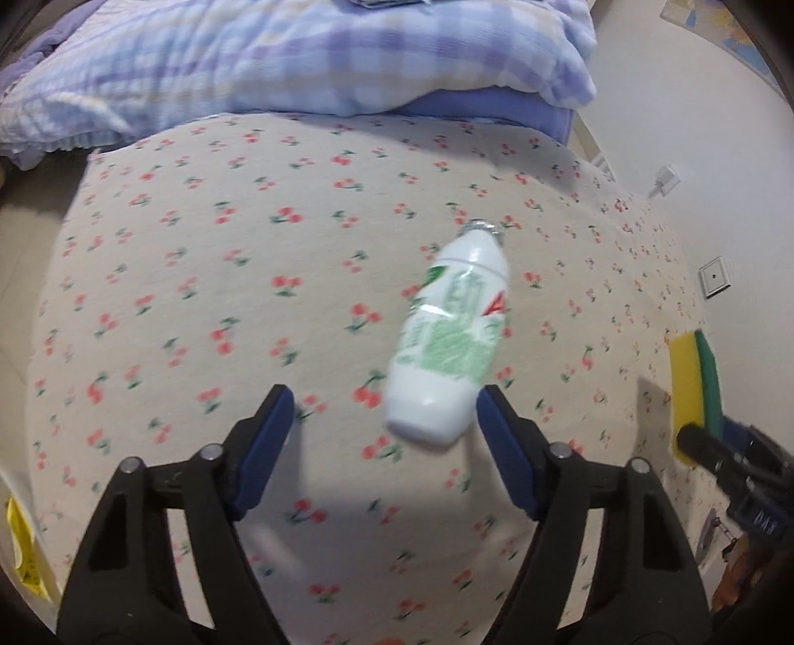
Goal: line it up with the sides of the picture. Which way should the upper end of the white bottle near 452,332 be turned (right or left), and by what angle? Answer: Turn it left by 17 deg
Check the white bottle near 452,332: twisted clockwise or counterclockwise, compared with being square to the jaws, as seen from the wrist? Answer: Clockwise
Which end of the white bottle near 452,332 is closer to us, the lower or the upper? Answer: Lower
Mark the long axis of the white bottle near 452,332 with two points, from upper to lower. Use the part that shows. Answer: 484,220 and 414,442
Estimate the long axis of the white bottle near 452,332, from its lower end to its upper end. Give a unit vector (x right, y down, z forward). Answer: (0.35, -0.84, 0.41)
